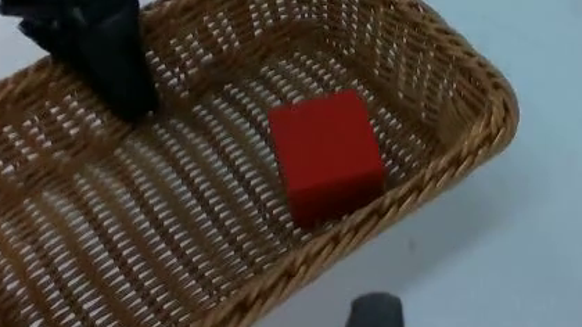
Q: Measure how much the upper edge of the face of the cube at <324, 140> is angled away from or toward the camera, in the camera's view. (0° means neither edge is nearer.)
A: 32° away
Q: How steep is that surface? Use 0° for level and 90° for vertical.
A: 12°
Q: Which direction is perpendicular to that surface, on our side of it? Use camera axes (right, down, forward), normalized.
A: [-0.17, -0.50, -0.85]
